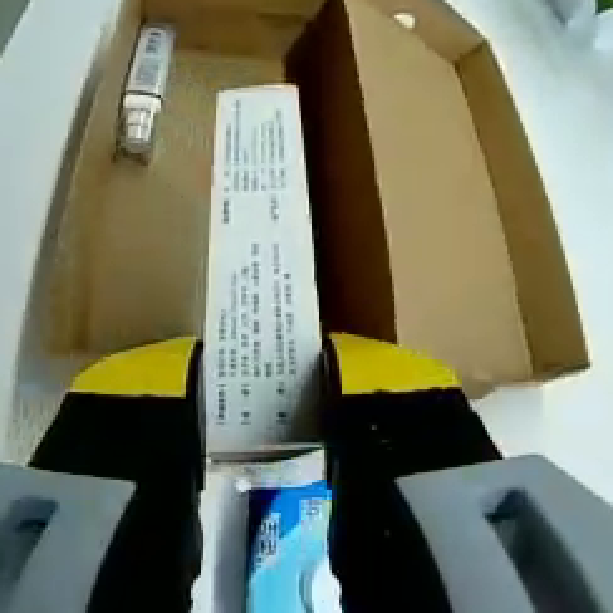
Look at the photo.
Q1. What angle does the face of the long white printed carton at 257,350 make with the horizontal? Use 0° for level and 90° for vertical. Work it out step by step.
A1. Normal (right, down, forward): [0.06, -0.45, -0.89]
Up: [0.23, -0.35, -0.91]
Result: 11 degrees

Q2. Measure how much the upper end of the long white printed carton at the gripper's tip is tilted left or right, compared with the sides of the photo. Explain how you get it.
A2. Ends: upper 257,86; lower 262,464
Result: 1 degree left

